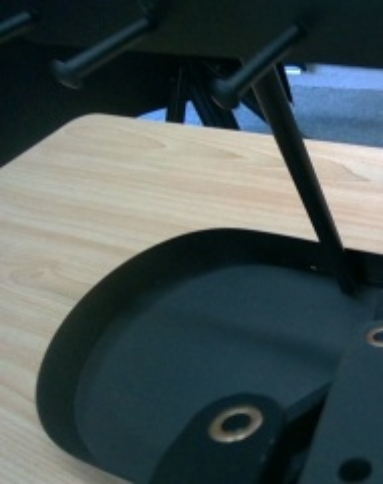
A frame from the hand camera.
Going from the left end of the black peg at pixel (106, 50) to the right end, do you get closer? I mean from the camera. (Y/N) N
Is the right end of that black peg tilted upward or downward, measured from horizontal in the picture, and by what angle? up by 32 degrees
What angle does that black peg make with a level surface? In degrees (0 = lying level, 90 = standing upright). 1 degree
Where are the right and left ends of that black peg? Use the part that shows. (152, 21) and (58, 80)
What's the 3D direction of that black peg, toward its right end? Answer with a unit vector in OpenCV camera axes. x=0.53, y=-0.73, z=0.42
